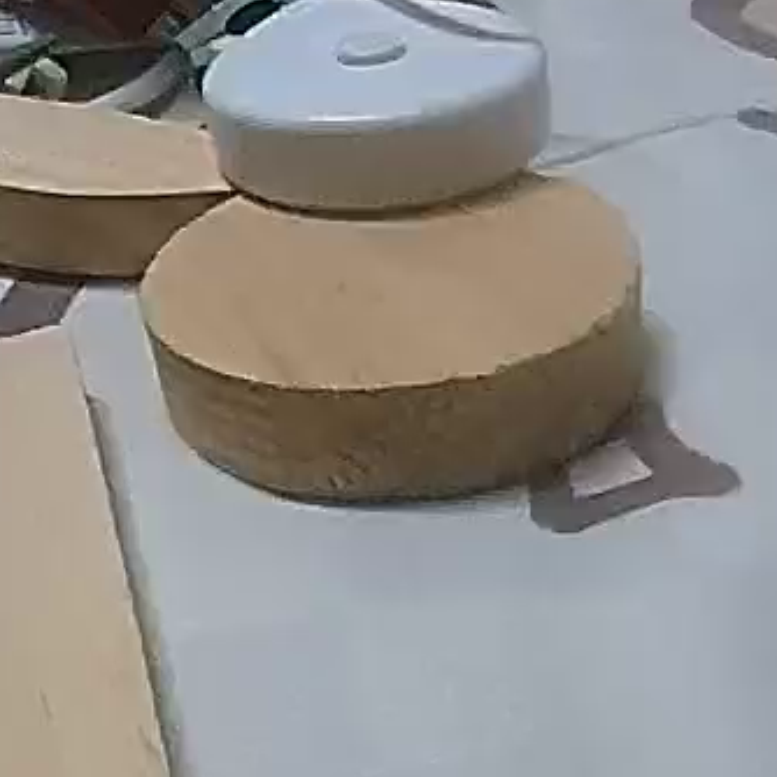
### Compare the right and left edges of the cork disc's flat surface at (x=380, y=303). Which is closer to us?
the right edge

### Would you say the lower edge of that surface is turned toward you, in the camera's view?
yep

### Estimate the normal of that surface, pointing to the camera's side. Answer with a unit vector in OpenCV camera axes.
(-0.09, -0.83, -0.54)

